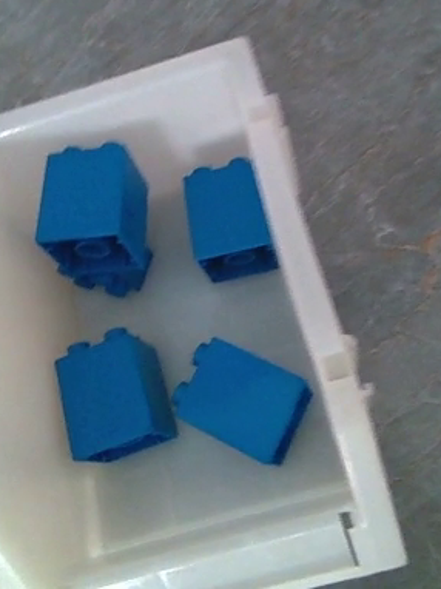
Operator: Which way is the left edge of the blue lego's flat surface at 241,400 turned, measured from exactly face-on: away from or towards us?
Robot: away from us
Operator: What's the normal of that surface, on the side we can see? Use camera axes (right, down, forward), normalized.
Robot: (-0.22, -0.27, -0.94)
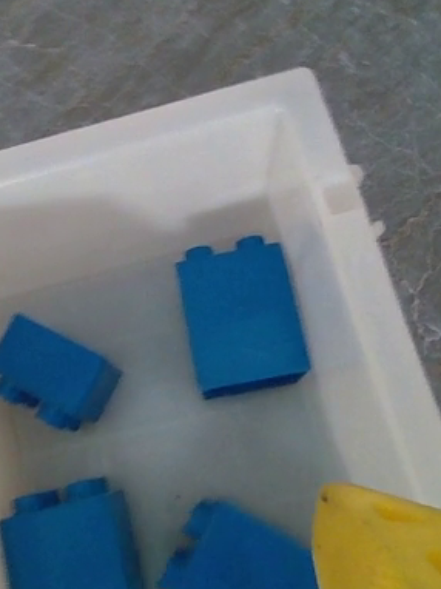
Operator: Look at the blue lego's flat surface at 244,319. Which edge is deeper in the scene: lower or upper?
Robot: the upper edge
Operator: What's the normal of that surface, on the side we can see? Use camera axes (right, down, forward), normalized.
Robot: (-0.02, -0.25, -0.97)
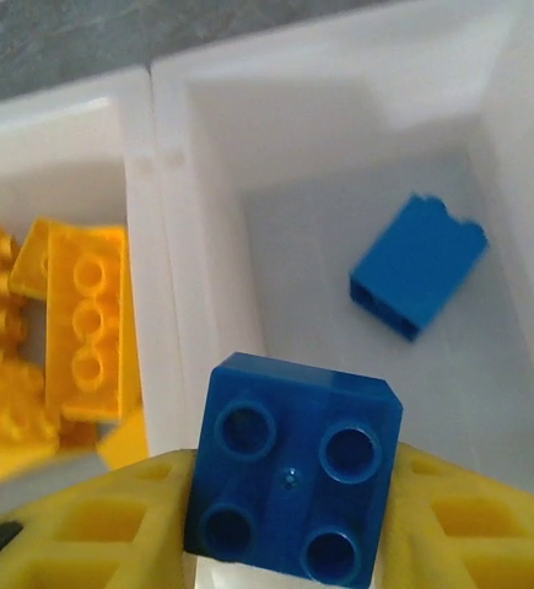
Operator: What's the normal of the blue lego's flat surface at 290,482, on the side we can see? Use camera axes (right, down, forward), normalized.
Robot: (-0.16, -0.07, -0.98)
